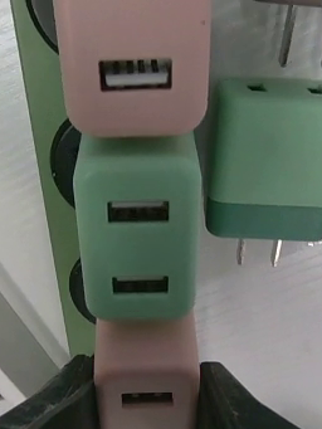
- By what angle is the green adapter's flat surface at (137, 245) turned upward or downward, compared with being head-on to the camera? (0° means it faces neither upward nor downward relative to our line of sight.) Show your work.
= Normal (right, down, forward): (-0.02, 0.45, -0.89)
Result: Down by 30°
